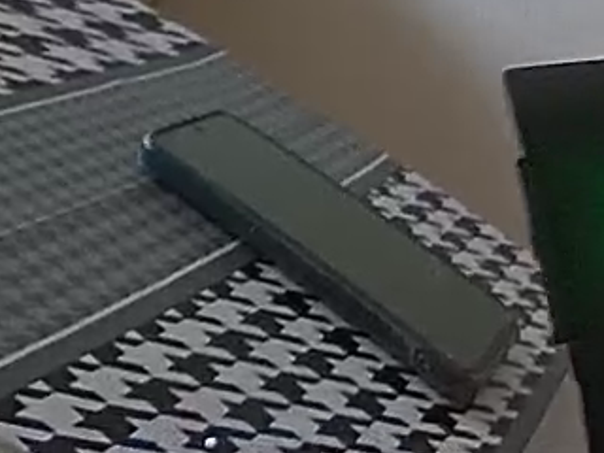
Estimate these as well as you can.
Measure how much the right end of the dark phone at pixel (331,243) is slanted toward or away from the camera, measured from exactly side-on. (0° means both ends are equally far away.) 13° toward
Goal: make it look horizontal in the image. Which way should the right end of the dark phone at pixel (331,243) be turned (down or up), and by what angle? turn it 36° up
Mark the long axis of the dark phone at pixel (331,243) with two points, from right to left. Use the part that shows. (497,369) and (157,123)
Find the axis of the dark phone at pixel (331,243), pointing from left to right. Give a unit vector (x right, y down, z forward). [0.81, 0.53, -0.24]
